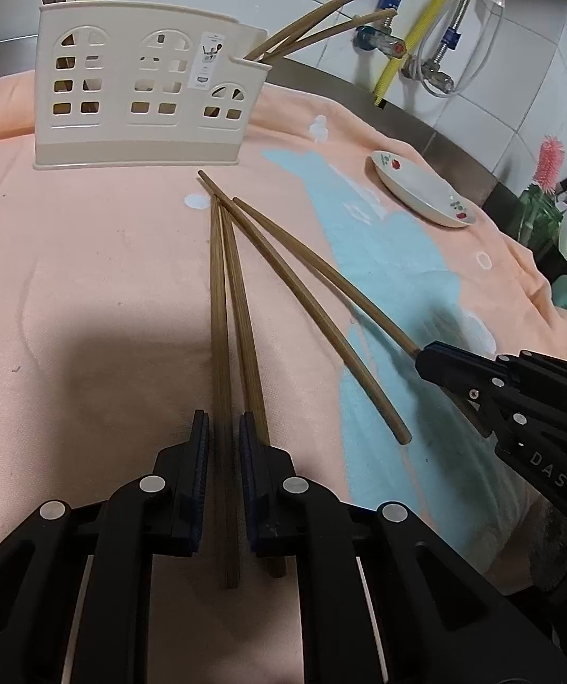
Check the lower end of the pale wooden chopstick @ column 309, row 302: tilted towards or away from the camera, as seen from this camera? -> towards
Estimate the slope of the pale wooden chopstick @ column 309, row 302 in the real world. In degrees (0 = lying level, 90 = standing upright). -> 0 degrees
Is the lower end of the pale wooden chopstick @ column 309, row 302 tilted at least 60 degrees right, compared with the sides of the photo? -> no
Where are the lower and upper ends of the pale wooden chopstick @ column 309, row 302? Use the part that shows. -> column 407, row 443 and column 198, row 172
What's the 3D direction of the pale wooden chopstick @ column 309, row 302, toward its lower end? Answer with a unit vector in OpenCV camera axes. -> [0.54, 0.78, -0.31]
